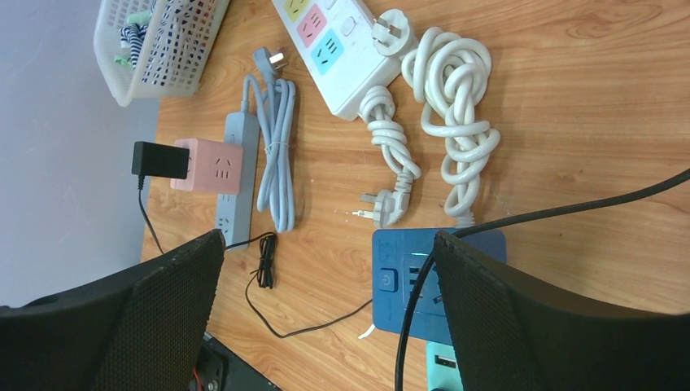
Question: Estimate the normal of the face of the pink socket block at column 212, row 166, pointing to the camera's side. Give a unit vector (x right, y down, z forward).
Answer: x=0.76, y=0.09, z=-0.65

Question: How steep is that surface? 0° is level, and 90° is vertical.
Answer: 90°

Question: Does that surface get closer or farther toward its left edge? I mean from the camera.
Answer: closer

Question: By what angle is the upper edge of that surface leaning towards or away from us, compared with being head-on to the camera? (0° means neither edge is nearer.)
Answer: 2° towards

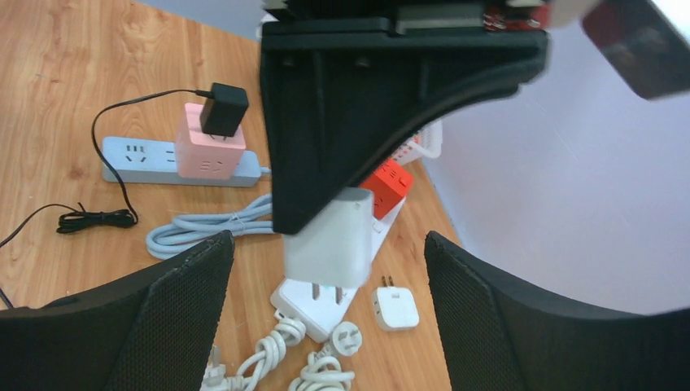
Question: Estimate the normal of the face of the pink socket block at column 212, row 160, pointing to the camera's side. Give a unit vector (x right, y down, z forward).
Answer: x=0.33, y=0.83, z=-0.44

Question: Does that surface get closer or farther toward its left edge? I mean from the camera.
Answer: closer

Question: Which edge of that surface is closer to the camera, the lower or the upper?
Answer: upper

